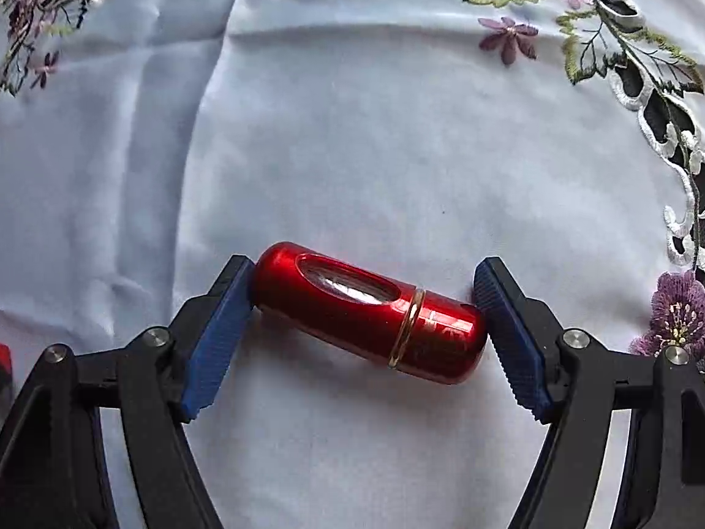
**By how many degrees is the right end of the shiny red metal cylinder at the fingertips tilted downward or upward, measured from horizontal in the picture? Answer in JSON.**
{"direction": "down", "degrees": 22}

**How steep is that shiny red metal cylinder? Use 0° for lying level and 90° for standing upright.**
4°.

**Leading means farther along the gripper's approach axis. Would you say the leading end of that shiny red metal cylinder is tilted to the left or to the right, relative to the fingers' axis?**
Left.

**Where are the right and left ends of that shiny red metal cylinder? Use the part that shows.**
(481, 354) and (256, 265)

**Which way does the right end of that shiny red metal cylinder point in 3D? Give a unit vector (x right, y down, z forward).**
(0.91, 0.37, -0.18)

